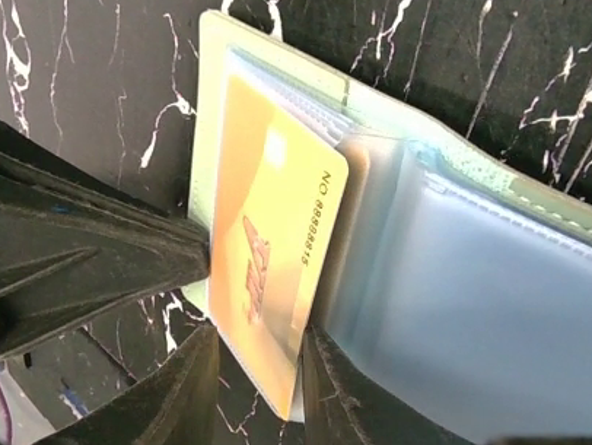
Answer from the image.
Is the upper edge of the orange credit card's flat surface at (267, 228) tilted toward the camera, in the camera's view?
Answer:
Yes
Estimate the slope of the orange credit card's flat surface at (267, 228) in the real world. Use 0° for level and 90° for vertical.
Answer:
14 degrees
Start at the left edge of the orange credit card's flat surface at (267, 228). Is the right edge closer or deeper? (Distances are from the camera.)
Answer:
Closer
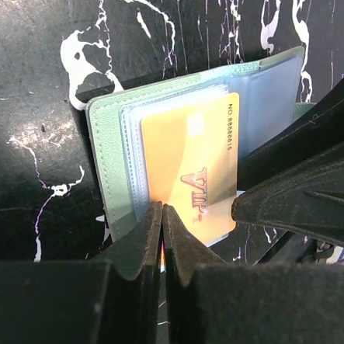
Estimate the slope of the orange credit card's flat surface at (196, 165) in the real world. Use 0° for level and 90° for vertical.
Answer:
12 degrees
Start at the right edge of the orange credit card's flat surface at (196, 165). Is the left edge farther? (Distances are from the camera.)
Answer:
No
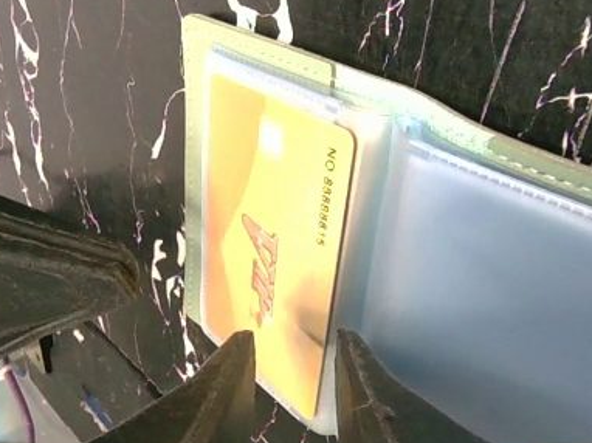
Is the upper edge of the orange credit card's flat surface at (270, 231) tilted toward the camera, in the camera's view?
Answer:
Yes
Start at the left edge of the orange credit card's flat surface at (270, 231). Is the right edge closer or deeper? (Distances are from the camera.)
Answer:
Closer
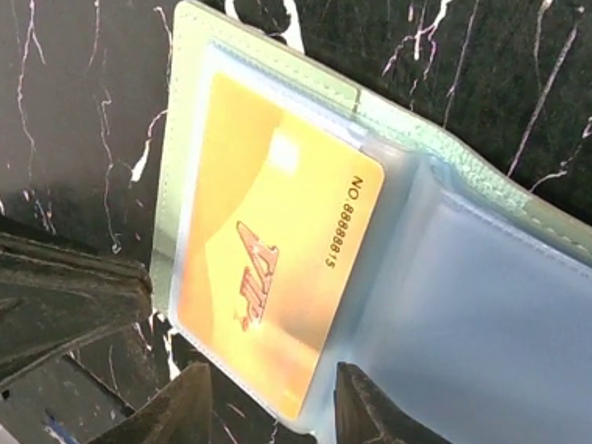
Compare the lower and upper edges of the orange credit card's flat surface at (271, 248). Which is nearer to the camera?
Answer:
Upper
